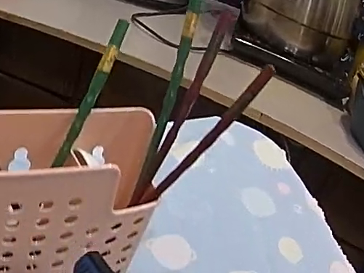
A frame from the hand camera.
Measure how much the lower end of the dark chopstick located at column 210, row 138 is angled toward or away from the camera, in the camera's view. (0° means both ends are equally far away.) away by 10 degrees
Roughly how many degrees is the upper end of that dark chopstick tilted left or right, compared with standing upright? right by 22 degrees
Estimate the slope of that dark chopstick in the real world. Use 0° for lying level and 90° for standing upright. 61 degrees
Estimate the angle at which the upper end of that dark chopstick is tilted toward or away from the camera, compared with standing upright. away by 20 degrees
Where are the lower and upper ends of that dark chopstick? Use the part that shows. column 142, row 206 and column 271, row 66
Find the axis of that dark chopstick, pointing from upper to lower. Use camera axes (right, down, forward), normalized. (-0.69, 0.69, 0.21)
